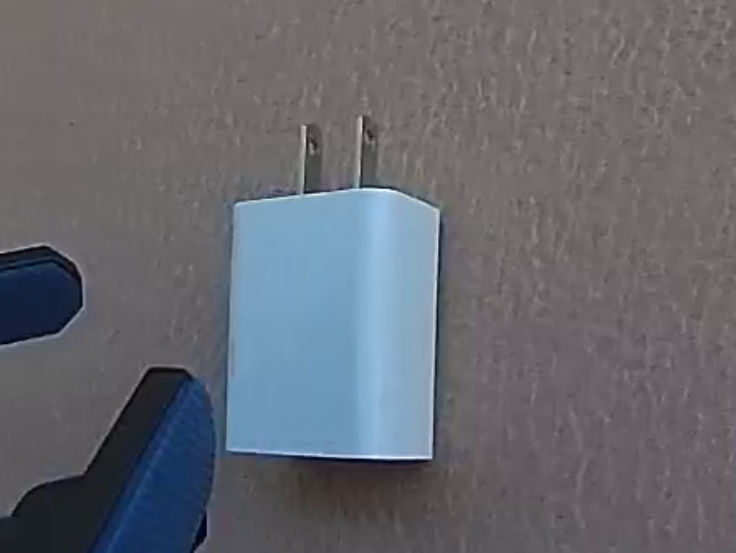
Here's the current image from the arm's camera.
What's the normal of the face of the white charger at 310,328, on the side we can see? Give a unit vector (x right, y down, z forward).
(-0.48, -0.11, -0.87)
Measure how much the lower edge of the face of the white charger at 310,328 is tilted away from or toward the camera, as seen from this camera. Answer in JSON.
{"direction": "toward", "degrees": 5}
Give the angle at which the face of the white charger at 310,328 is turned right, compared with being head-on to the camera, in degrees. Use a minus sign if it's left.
-32
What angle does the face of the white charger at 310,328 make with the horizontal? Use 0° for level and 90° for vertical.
4°.
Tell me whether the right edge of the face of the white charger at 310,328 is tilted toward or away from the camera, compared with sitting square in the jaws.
Toward.
